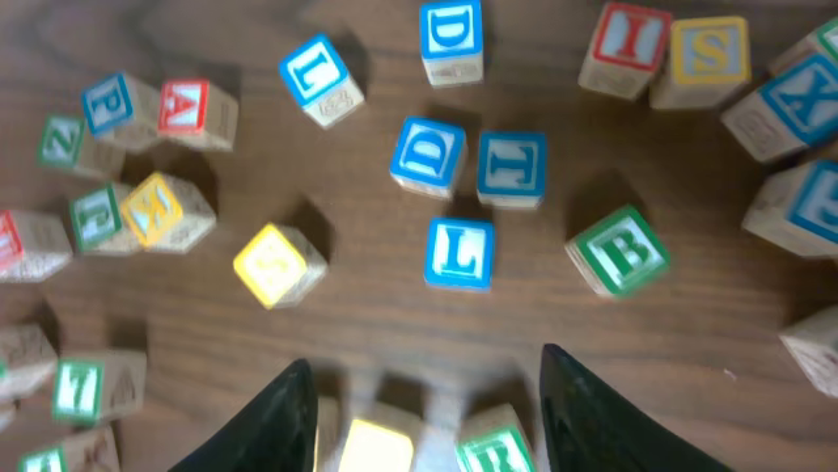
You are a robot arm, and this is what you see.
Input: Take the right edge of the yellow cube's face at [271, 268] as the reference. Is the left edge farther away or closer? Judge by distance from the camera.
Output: farther away
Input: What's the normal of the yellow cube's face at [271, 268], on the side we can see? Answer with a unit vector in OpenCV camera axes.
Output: [-0.16, -0.08, -0.98]
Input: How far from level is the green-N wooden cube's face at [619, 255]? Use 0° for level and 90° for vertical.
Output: 1 degree
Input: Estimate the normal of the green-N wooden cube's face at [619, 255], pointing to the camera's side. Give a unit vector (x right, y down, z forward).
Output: [-0.18, -0.10, -0.98]
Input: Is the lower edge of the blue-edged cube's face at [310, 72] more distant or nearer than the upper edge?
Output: nearer
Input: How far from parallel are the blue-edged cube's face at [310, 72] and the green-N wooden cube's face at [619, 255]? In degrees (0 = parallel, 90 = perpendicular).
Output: 1 degree
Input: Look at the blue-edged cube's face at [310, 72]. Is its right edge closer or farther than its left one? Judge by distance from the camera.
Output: closer
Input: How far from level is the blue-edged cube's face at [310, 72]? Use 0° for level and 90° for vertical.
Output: 0 degrees
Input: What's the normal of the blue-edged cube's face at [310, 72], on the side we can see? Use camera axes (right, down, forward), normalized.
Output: [-0.17, -0.10, -0.98]
